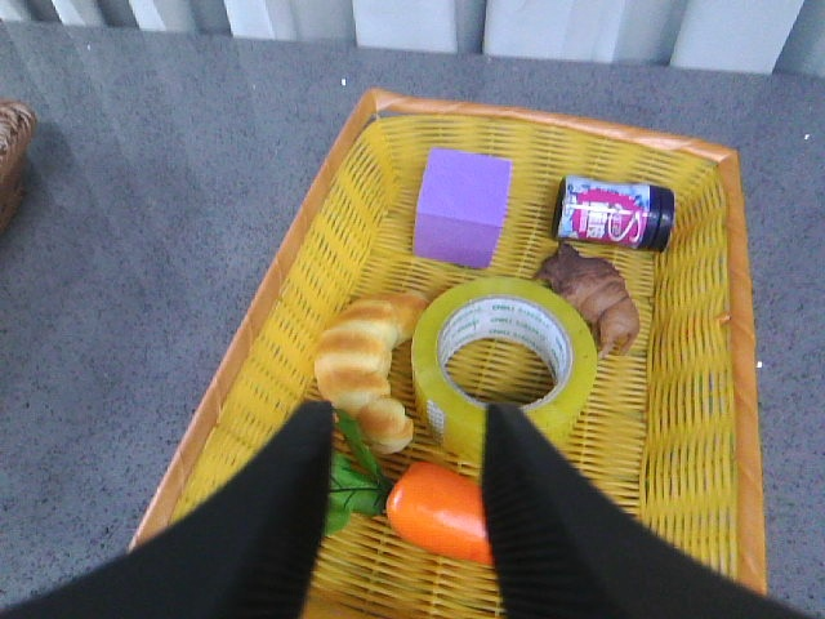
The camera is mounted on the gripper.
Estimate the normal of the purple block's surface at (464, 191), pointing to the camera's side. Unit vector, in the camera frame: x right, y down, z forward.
[0.05, -0.49, -0.87]
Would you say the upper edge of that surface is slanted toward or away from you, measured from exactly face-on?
away
